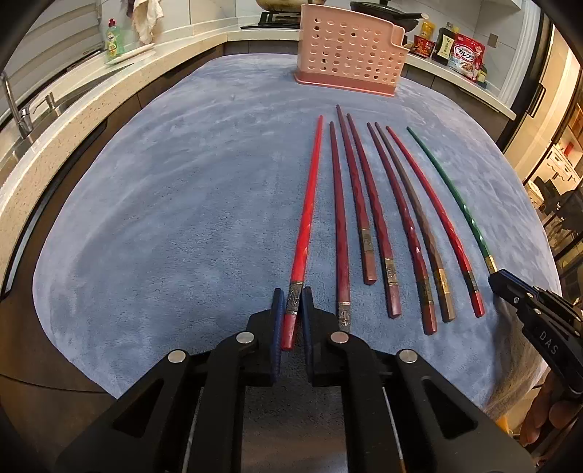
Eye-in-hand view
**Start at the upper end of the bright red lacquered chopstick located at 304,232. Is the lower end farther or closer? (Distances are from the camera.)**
Closer.

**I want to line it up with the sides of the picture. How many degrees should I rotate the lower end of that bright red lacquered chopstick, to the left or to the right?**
Turn it right by 9 degrees.

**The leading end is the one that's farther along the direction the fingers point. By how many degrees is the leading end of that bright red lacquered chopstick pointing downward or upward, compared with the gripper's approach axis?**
Up by 43 degrees.

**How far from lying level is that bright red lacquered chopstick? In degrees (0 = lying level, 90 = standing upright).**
0 degrees.

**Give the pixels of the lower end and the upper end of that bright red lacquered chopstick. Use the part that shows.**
285,349 and 321,115

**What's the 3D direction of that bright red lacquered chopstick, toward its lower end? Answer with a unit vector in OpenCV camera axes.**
[-0.16, 0.84, -0.52]

